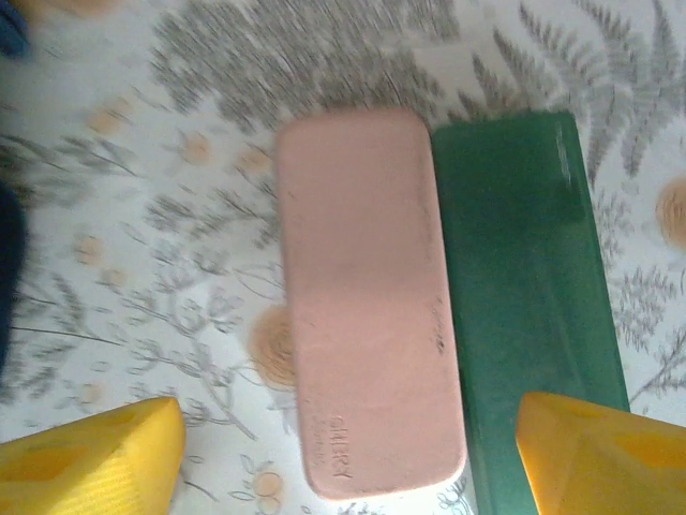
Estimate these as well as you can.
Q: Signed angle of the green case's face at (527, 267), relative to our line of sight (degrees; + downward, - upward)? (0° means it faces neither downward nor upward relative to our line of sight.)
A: -2
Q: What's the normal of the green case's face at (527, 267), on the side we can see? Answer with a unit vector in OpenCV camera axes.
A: (0.02, -0.06, -1.00)
